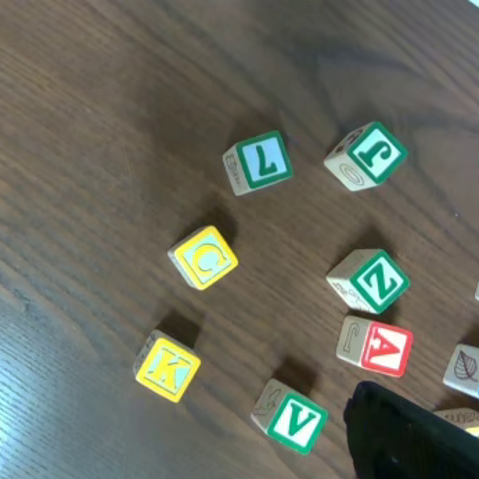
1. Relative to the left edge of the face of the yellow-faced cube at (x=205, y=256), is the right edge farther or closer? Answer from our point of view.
farther
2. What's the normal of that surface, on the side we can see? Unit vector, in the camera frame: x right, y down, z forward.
x=0.30, y=-0.03, z=-0.96
